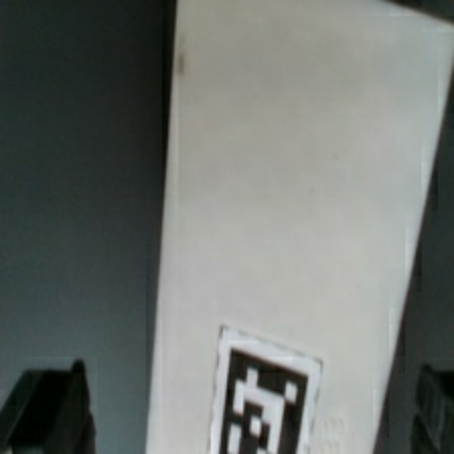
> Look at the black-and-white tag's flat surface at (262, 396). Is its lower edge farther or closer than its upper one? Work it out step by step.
Normal (right, down, forward): (-0.09, 0.26, -0.96)
Result: farther
